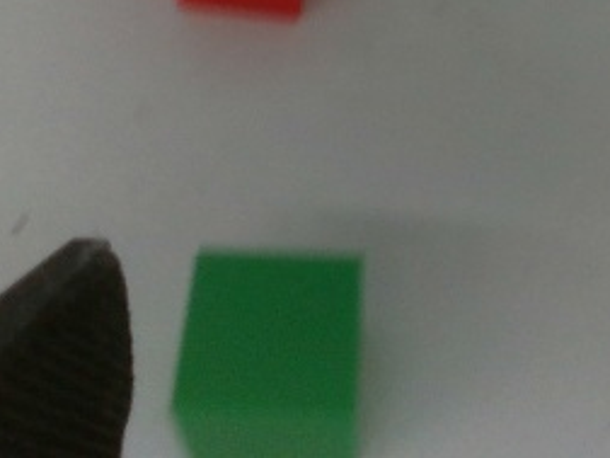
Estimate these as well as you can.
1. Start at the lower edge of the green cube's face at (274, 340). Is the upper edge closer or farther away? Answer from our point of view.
farther away
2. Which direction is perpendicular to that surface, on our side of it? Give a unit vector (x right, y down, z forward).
(0.02, -0.48, -0.88)
